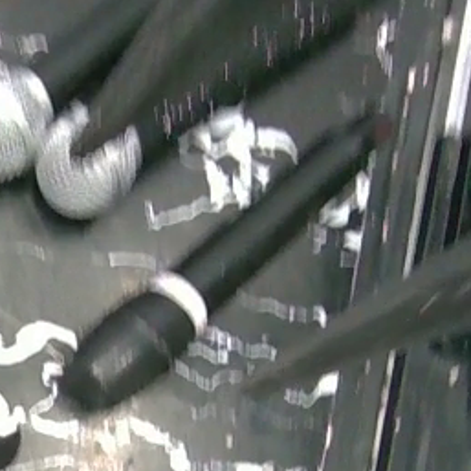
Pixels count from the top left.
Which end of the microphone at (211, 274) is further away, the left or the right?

The right end

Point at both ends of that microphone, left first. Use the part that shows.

(70, 401) and (386, 117)

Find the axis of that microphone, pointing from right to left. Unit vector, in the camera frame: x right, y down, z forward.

x=-0.56, y=0.53, z=-0.63

